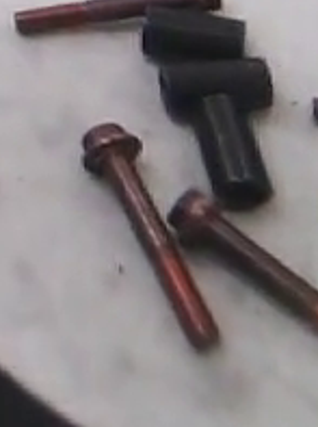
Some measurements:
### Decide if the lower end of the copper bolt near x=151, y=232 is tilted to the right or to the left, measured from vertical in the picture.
right

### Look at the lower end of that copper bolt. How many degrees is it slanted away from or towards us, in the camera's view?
towards by 24 degrees

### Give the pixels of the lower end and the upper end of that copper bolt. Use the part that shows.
x=212, y=347 and x=95, y=127

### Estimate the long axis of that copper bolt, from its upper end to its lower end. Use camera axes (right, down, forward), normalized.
[0.40, 0.82, -0.41]

